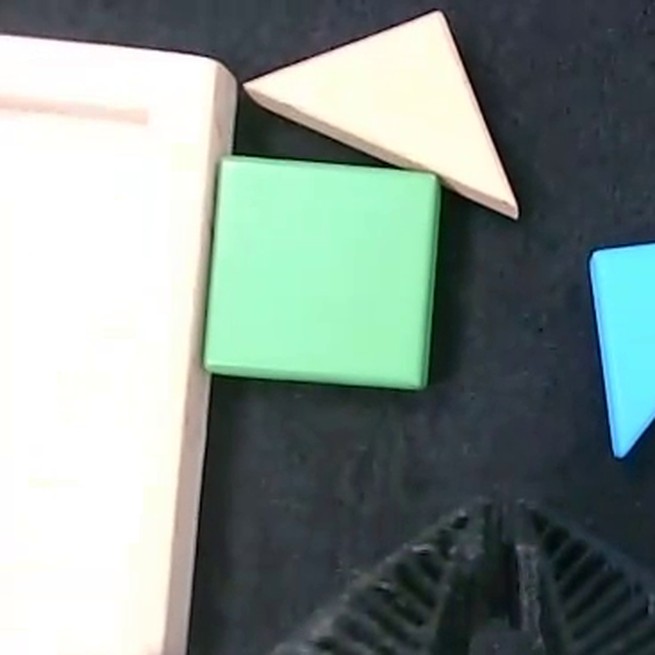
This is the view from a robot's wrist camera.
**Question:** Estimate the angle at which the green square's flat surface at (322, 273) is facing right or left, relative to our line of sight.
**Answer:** left by 16 degrees

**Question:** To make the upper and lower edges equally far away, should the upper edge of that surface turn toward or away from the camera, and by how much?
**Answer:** turn it toward the camera by 11 degrees

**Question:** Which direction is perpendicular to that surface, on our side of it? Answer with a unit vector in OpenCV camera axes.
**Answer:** x=-0.26, y=-0.12, z=-0.96

